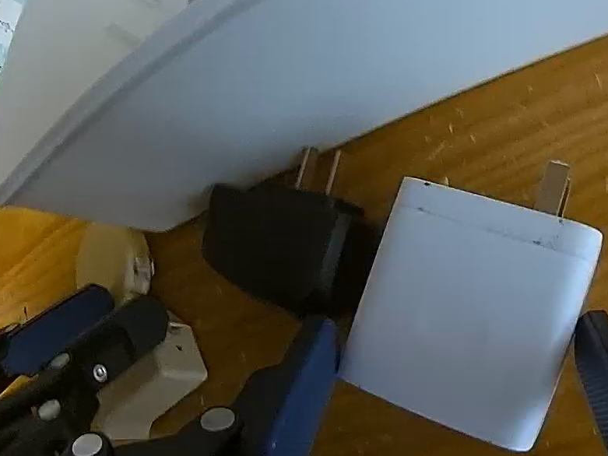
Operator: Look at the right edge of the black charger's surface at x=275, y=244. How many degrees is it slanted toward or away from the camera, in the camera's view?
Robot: Toward by 40°.
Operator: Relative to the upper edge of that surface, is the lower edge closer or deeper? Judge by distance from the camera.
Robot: Closer.
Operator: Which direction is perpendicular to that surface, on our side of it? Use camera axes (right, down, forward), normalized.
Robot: (-0.59, -0.16, -0.79)
